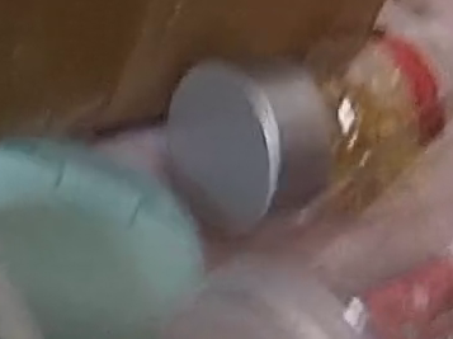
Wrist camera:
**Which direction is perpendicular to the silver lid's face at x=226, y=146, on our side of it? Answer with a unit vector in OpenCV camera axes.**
[-0.70, 0.16, -0.70]

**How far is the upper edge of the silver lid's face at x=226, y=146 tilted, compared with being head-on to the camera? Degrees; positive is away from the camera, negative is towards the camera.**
-12

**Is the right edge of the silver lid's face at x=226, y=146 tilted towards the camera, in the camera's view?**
Yep

